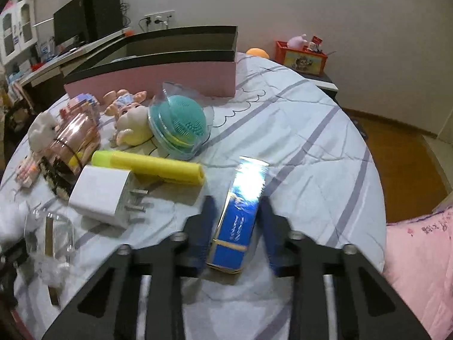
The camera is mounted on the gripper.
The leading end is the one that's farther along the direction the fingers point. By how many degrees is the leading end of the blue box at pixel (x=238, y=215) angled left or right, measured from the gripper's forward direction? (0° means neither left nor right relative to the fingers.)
Right by 19°.

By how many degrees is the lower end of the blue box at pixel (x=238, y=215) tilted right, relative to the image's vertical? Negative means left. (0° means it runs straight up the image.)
-16

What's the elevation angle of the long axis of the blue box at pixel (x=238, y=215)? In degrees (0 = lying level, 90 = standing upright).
3°.

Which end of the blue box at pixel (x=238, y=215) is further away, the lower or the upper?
Upper.

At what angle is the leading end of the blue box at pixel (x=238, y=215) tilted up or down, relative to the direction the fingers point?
Up by 35°.

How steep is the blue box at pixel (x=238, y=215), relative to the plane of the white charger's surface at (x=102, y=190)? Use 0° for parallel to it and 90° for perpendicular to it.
3°.

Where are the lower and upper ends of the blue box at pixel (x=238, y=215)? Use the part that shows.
(x=221, y=270) and (x=254, y=158)

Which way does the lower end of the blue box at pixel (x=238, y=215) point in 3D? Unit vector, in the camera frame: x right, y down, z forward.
[-0.29, 0.78, -0.55]

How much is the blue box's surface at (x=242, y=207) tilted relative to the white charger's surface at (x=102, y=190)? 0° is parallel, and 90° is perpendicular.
2°.

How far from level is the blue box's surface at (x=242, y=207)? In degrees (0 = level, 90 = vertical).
3°.

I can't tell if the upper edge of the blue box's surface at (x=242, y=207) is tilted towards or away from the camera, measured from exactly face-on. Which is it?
Away.

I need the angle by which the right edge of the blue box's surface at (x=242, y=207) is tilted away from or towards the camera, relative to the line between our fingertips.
Away by 3°.

